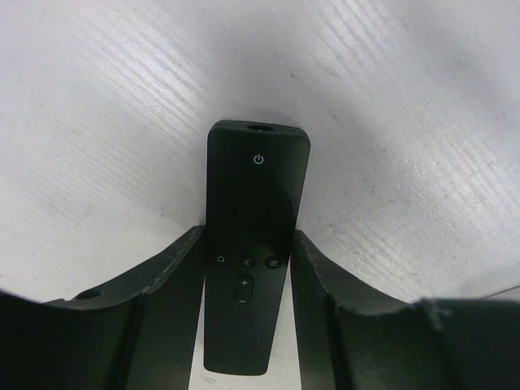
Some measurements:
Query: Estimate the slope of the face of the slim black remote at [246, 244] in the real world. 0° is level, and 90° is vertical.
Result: 3°
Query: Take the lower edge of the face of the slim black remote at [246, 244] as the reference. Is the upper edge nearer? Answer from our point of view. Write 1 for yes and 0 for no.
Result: 1
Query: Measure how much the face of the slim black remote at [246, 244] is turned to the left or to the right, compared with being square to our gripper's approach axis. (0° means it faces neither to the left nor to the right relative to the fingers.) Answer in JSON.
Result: {"direction": "none", "degrees": 0}
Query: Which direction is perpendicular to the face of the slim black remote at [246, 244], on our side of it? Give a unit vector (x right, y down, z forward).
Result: [-0.01, 0.46, -0.89]
